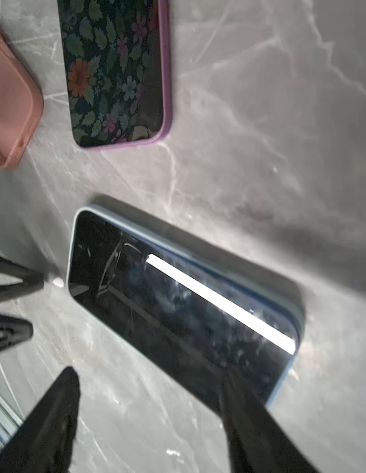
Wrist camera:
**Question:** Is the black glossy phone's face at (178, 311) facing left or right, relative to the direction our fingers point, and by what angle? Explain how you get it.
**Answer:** Normal (right, down, forward): x=-0.39, y=0.20, z=-0.90
Fingers: x=-0.14, y=-0.47, z=0.87
Result: Left by 32°

